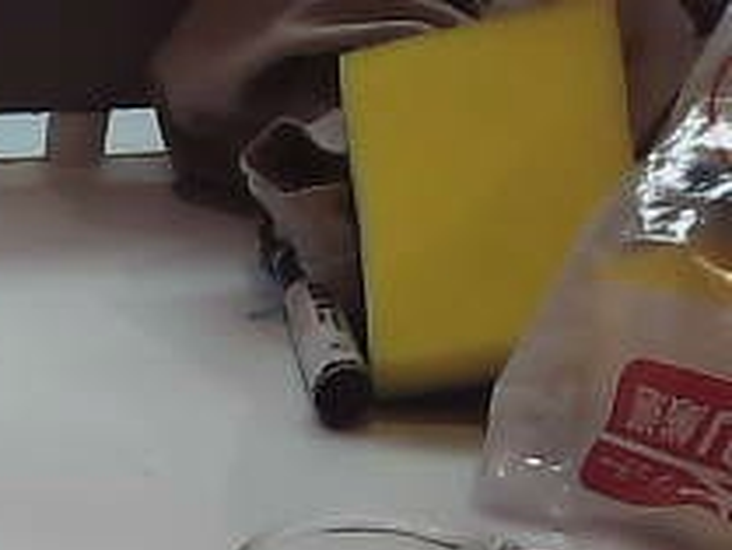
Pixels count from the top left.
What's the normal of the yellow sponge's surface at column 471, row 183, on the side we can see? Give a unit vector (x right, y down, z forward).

(-0.09, -0.45, -0.89)

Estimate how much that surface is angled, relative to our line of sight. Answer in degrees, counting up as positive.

29

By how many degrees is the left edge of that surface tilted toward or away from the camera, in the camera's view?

3° away

